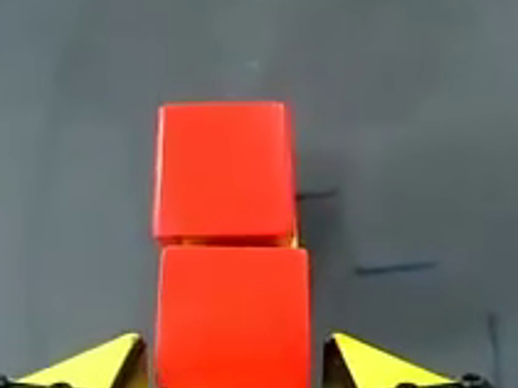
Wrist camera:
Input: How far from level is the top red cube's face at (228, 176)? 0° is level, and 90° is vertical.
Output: 0 degrees
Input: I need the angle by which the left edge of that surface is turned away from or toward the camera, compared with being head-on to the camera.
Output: away by 4 degrees
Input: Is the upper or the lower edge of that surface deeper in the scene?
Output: upper
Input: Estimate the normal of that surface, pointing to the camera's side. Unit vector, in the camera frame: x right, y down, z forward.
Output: [-0.02, -0.31, -0.95]
